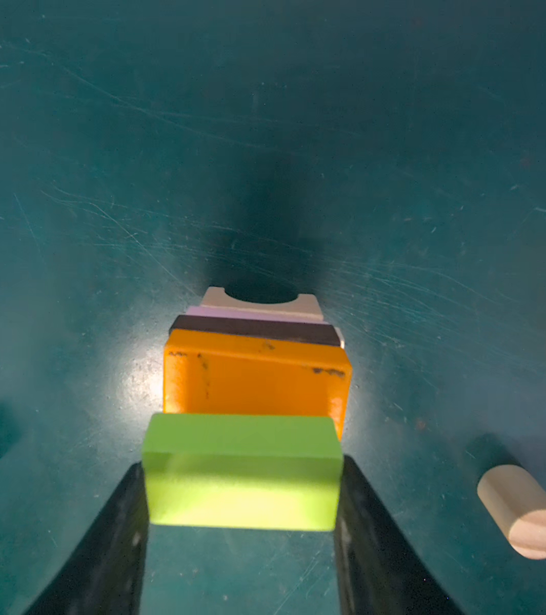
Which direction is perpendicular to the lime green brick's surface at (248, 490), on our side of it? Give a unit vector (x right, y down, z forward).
(0.07, 0.33, -0.94)
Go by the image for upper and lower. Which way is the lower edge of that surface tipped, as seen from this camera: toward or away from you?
away from me
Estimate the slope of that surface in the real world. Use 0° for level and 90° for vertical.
3 degrees
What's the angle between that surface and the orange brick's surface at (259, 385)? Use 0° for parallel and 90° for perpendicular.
3 degrees
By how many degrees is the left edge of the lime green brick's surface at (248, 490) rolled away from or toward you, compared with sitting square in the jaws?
4 degrees away from me
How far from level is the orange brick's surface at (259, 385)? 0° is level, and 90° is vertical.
2 degrees
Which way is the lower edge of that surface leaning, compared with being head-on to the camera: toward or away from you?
away from me
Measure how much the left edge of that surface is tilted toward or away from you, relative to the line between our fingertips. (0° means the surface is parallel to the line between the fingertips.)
7 degrees away from me
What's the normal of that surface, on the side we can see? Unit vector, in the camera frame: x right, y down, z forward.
(0.02, 0.33, -0.95)
